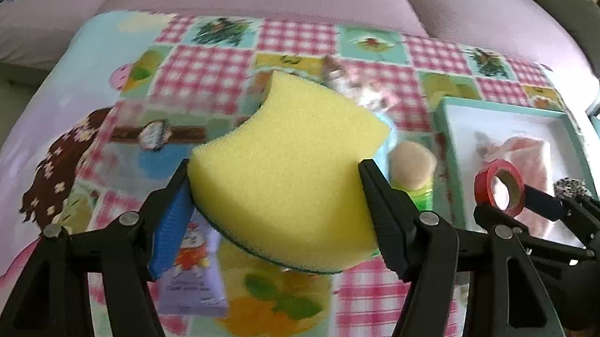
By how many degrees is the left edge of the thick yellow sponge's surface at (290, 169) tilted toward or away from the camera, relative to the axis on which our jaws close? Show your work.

Normal (right, down, forward): x=0.26, y=-0.51, z=-0.82
Line between the fingertips: x=0.99, y=-0.01, z=0.10
Result: 11° toward the camera.

